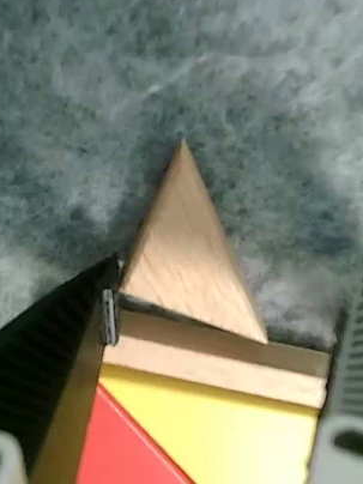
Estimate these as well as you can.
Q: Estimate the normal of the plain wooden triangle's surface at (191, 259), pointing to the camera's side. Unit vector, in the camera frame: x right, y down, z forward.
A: (0.06, 0.49, -0.87)
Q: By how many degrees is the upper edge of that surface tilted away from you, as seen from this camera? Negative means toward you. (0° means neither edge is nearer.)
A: -31
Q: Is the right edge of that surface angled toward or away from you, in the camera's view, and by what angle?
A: 5° away from me
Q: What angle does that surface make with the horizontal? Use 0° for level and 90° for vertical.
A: 1°
